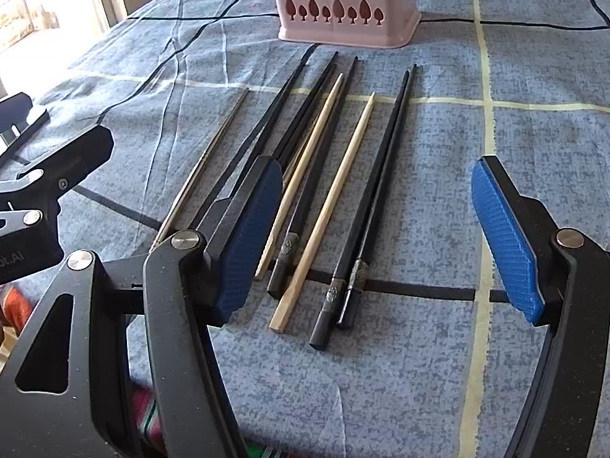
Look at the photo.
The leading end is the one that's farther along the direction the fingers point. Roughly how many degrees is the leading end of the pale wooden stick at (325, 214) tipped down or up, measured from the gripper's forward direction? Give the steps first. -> Ends: upper (375, 93); lower (275, 332)
Axis, lower to upper (right, down, forward): [0.36, -0.80, 0.48]
Fingers: [0.16, -0.63, 0.76]
Result: 18° up.
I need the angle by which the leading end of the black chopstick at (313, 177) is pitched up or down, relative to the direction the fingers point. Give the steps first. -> Ends: upper (355, 57); lower (272, 297)
Axis, lower to upper (right, down, forward): [0.26, -0.81, 0.52]
Fingers: [0.16, -0.63, 0.76]
Result: 17° up.
